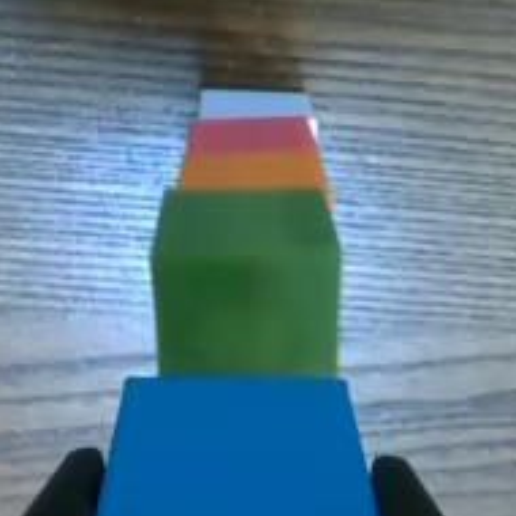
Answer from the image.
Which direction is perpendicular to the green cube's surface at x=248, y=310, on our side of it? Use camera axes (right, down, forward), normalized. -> [0.10, 0.27, -0.96]
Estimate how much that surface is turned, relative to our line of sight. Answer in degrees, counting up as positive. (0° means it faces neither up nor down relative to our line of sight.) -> -19
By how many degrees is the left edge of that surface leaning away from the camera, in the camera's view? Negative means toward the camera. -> -5
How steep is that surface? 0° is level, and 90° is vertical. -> 7°
